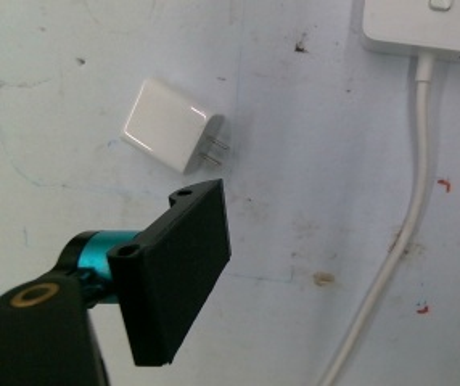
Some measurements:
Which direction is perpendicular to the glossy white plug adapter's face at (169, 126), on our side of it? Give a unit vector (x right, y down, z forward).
[-0.37, 0.12, -0.92]
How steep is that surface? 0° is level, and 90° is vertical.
3 degrees
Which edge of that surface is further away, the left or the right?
Left
